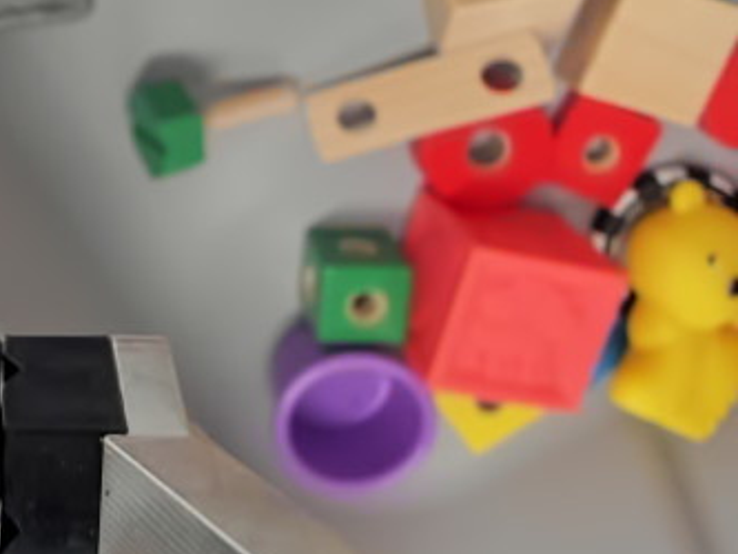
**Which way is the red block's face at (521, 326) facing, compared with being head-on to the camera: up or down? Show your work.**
Normal (right, down, forward): (0.26, 0.48, -0.84)
Result: Down

